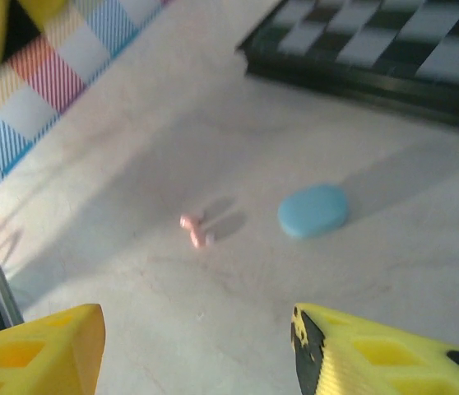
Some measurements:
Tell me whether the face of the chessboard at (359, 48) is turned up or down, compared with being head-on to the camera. Up.
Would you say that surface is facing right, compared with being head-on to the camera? No.
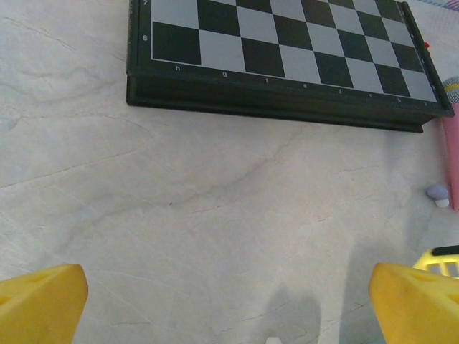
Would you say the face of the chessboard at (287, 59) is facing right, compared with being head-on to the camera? Yes.
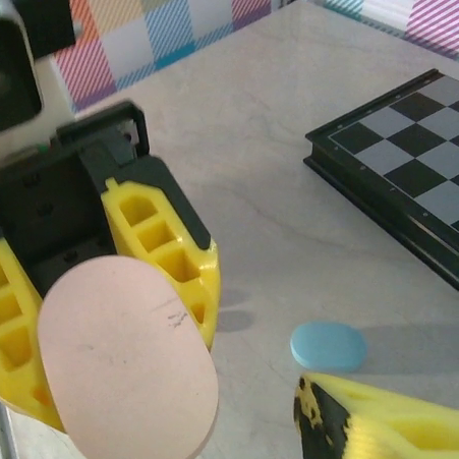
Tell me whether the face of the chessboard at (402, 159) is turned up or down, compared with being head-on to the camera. Up.
